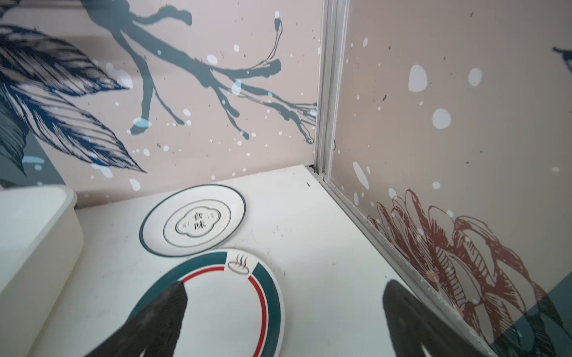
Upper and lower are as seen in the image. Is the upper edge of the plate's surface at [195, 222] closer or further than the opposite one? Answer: Further
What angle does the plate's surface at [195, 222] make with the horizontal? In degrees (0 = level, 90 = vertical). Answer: 1°
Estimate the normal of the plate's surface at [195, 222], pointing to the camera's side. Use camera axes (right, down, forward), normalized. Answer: (0.02, -0.84, -0.54)
